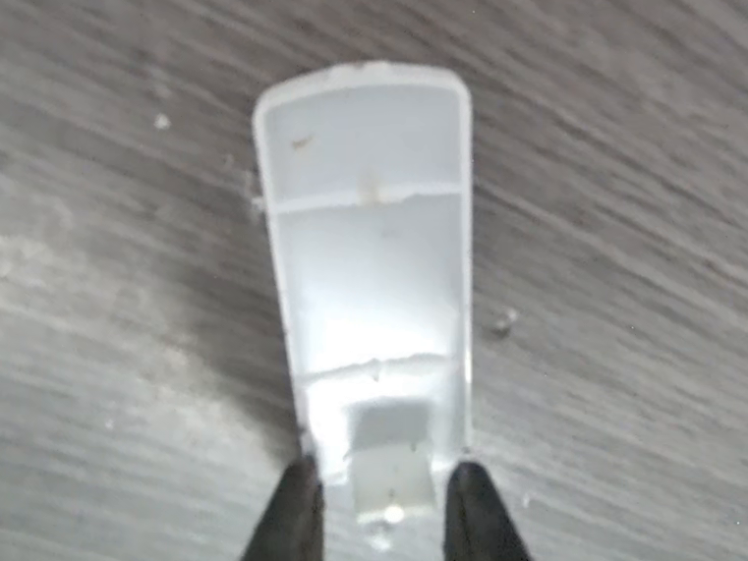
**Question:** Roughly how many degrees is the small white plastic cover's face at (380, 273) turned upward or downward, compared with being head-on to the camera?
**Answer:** Downward by 32 degrees.

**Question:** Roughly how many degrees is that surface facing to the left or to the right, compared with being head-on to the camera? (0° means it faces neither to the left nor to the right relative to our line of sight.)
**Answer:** To the right by 6 degrees.

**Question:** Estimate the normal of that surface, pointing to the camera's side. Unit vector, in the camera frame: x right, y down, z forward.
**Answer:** x=0.07, y=0.53, z=-0.84

